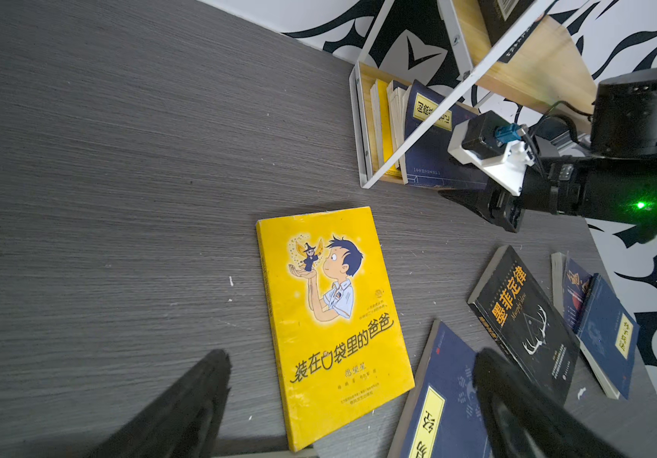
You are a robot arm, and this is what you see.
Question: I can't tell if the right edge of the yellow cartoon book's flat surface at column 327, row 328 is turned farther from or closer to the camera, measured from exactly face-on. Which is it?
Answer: farther from the camera

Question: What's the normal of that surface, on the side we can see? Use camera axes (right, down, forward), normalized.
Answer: x=0.33, y=-0.30, z=-0.90

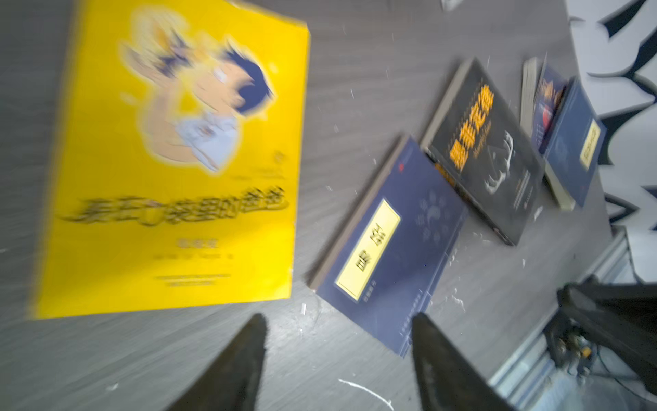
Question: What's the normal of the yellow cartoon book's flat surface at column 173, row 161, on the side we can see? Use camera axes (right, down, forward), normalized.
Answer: x=0.35, y=-0.01, z=-0.94

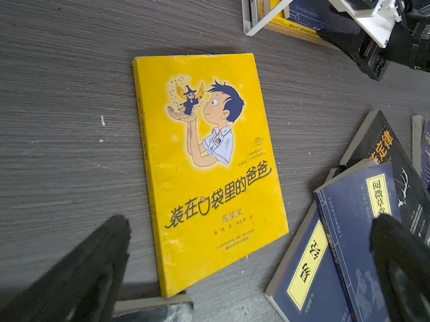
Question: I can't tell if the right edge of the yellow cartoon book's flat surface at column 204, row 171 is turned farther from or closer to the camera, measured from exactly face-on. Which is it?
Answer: farther from the camera

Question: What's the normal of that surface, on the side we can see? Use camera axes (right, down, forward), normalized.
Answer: x=0.39, y=-0.03, z=-0.92

